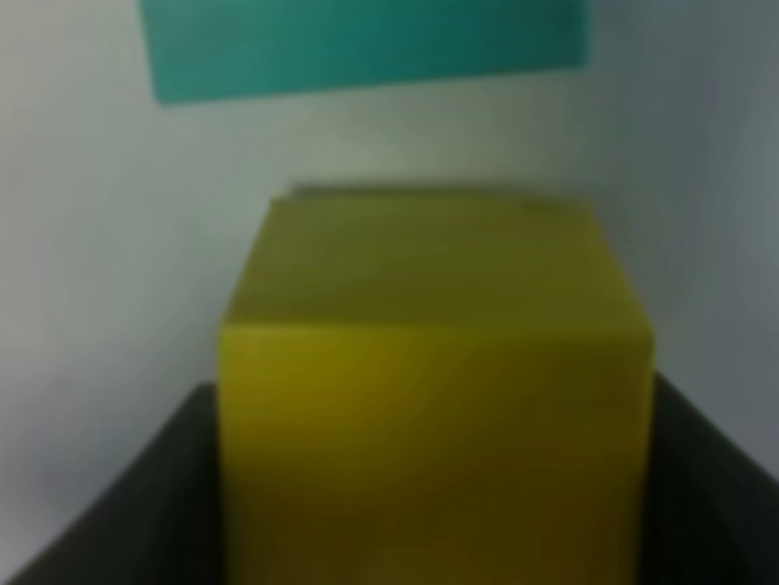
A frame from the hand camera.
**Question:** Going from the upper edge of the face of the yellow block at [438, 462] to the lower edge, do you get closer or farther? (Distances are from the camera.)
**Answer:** farther

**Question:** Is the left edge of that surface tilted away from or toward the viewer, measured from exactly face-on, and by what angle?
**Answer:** 3° toward

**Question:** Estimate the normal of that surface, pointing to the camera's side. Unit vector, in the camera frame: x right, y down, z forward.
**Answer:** (0.00, 0.35, -0.94)

